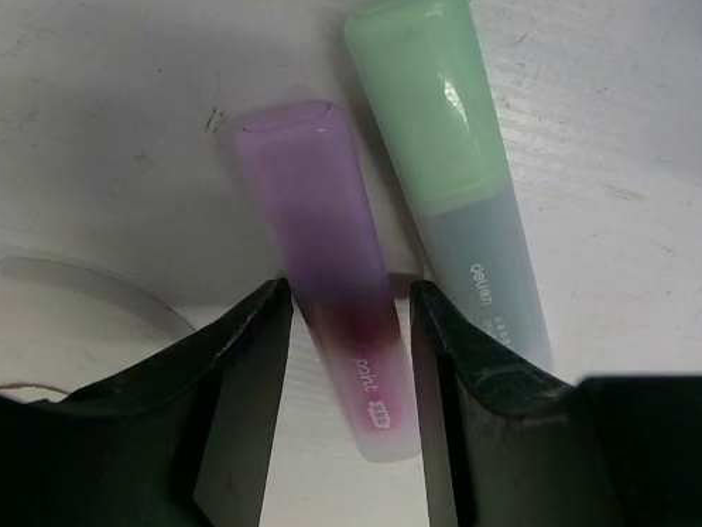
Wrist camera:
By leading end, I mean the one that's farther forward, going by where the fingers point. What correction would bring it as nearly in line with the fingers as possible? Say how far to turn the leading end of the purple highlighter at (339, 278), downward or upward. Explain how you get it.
Ends: upper (283, 103); lower (396, 461)
Axis, lower to upper (right, down, forward): [-0.23, -0.78, -0.58]
Fingers: [0.03, -0.81, 0.58]
Result: Turn it down by 73°.
